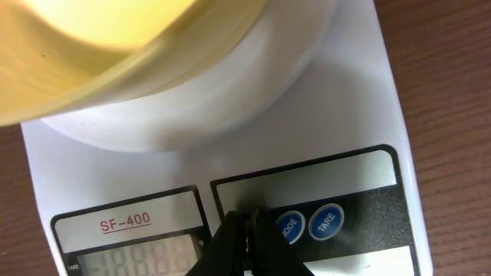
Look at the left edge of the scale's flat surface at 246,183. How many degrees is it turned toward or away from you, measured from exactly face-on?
7° away from me
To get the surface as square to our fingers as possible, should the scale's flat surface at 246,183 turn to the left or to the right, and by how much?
turn it 7° to the right
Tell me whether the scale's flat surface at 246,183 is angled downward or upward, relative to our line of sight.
downward
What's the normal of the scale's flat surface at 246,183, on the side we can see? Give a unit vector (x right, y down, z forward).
[-0.12, 0.09, -0.99]
